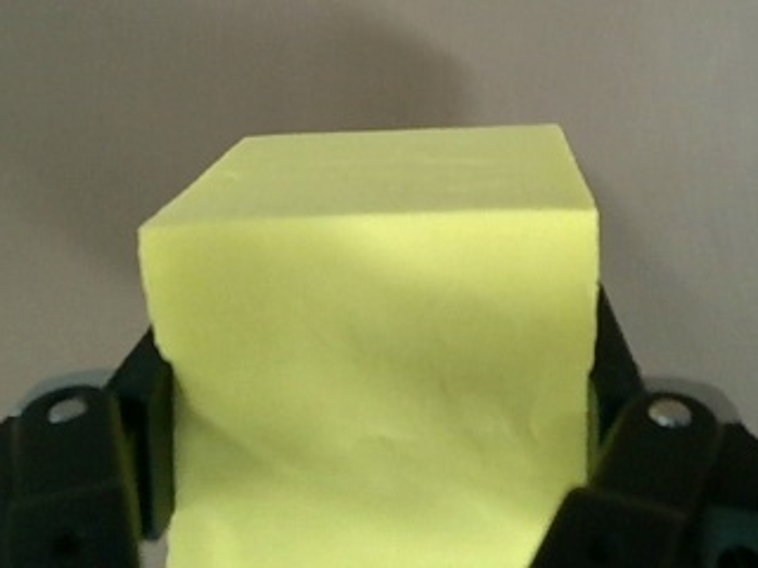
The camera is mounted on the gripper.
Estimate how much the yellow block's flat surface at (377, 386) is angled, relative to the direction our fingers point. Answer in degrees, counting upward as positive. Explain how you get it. Normal (right, down, forward): [-0.10, 0.37, -0.92]
Fingers: [0.08, -0.37, 0.93]
Result: 0
